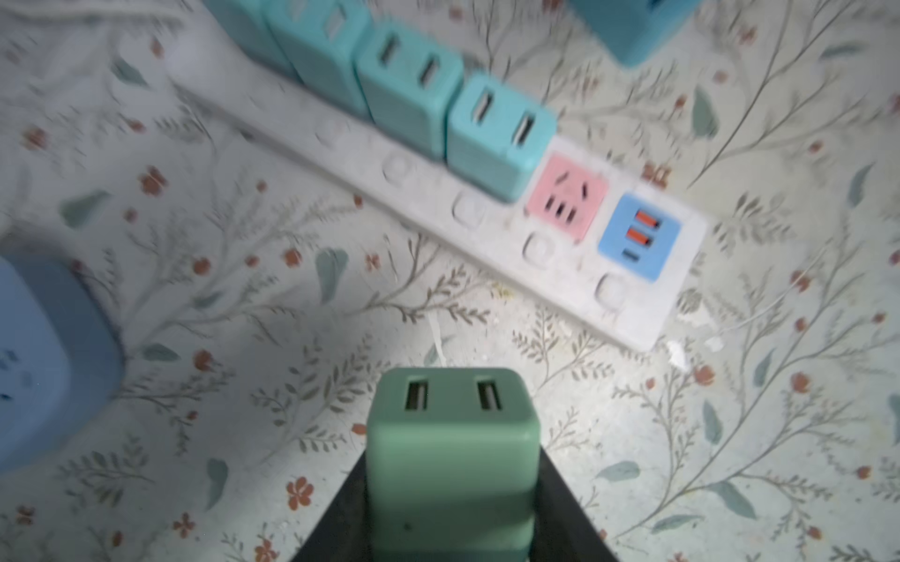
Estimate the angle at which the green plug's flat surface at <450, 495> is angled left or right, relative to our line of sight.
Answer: Right by 1 degree
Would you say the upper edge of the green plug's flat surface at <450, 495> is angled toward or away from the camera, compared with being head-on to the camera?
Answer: Toward
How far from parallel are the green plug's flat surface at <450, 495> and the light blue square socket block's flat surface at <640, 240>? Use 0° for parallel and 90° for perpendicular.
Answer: 18 degrees
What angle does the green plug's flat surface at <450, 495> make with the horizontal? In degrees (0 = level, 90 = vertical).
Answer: 18 degrees
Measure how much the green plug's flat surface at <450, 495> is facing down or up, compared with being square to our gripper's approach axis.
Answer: Up by 14 degrees
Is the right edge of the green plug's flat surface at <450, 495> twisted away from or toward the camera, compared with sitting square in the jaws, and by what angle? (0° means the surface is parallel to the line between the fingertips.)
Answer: 0 degrees
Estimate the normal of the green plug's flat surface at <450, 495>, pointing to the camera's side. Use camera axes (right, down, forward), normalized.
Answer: (0.01, 0.22, -0.98)
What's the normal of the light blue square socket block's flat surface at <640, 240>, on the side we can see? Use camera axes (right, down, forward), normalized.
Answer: (0.00, -0.10, -1.00)
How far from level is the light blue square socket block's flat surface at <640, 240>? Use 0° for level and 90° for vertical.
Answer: 1 degree
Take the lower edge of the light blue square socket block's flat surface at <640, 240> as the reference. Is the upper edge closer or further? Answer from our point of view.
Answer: Further
